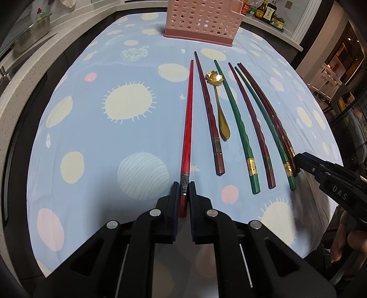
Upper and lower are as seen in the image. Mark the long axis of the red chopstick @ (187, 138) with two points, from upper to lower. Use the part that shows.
(192, 59) and (182, 217)
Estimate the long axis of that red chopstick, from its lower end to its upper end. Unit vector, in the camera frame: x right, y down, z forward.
[0.07, -0.90, 0.43]
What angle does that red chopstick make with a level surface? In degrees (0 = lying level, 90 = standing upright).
0°
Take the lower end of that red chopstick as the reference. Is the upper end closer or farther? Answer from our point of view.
Farther
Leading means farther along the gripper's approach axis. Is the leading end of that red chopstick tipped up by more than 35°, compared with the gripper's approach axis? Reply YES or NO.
YES
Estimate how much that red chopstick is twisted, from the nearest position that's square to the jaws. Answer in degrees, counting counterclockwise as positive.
-5
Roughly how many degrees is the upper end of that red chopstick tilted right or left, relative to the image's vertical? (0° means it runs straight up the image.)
Right by 4°
